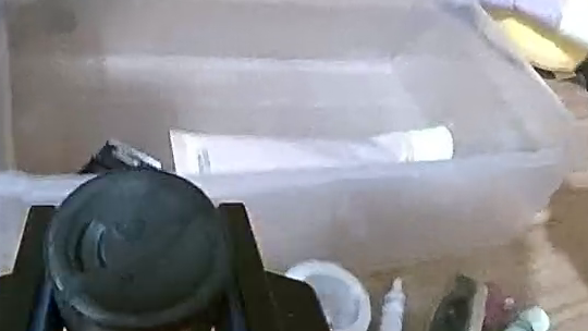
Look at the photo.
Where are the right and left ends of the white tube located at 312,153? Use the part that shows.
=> 453,145 and 170,159
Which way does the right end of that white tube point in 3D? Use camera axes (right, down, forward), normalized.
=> [0.93, -0.04, 0.36]
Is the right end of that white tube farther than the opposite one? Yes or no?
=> Yes
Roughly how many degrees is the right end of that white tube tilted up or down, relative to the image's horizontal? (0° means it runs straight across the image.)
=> 3° up
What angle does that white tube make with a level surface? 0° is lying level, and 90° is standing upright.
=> 5°
